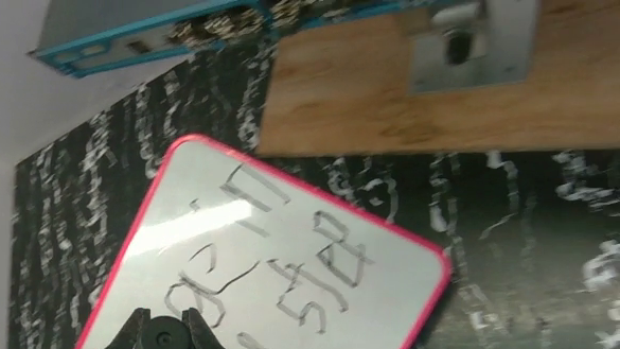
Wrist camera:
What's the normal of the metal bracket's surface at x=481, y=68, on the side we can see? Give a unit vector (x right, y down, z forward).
x=-0.40, y=-0.32, z=-0.86

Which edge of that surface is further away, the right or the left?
left

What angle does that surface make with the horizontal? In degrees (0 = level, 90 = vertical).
2 degrees

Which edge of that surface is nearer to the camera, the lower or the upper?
lower

